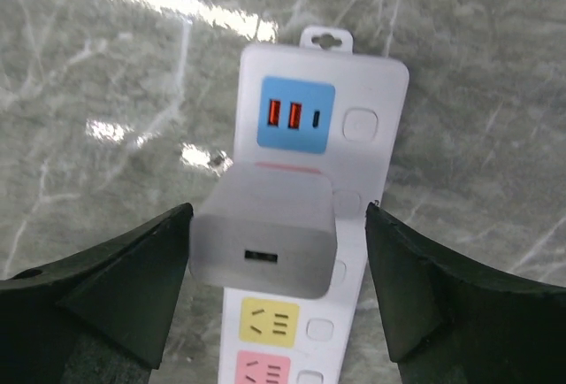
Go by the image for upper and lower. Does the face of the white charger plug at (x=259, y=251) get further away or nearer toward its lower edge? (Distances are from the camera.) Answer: Further away
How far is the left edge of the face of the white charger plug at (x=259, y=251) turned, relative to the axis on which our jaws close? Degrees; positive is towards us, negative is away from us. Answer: -3
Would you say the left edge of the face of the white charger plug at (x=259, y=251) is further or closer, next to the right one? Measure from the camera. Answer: Further
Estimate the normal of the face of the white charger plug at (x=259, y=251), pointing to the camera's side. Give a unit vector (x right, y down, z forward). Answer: (-0.08, 0.33, -0.94)
